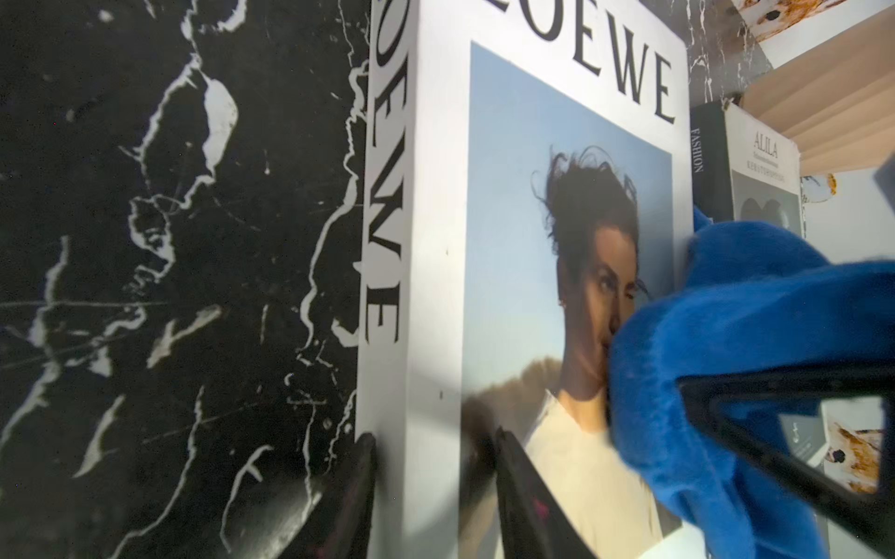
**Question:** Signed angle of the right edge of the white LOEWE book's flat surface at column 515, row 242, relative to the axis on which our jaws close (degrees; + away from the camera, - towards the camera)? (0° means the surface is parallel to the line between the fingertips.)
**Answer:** 31

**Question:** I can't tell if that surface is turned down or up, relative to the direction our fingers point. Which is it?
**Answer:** up

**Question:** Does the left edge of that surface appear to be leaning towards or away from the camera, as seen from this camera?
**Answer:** towards

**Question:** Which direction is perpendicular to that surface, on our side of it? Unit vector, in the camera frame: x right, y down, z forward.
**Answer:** [0.54, -0.03, -0.84]

